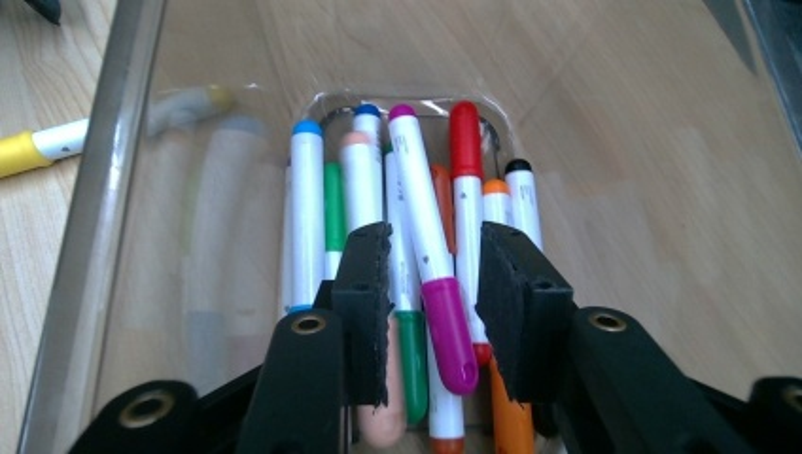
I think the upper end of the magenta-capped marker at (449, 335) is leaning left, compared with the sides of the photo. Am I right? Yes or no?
Yes
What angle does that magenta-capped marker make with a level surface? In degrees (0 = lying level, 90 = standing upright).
1 degree
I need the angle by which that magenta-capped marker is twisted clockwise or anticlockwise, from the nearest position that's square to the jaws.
15 degrees anticlockwise
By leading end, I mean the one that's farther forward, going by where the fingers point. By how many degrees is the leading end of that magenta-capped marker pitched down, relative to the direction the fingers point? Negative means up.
-55
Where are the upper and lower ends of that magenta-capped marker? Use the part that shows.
(435, 279) and (463, 394)
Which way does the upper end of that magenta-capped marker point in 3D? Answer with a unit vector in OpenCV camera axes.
[-0.21, -0.93, 0.29]
